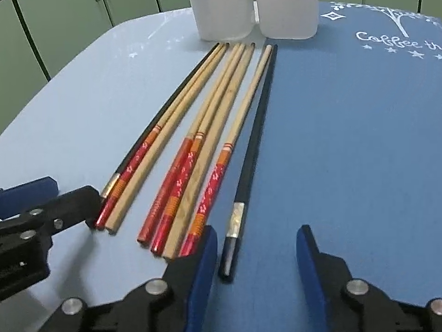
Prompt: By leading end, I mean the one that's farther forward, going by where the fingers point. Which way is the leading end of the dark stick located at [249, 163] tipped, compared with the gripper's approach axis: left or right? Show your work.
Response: Ends: upper [276, 45]; lower [224, 281]
Axis, lower to upper (right, down, forward): (0.23, -0.74, 0.64)
Fingers: (0.12, -0.26, 0.96)
Result: right

